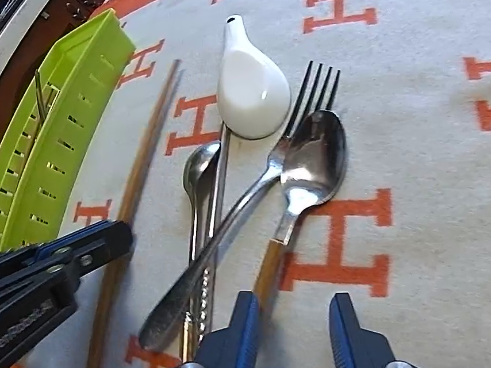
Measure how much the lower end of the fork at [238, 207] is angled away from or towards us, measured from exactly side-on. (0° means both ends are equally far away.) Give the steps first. Ends: lower [147, 350]; upper [337, 68]
Axis, upper to lower (right, down, forward): (-0.56, 0.82, -0.14)
Result: 5° towards
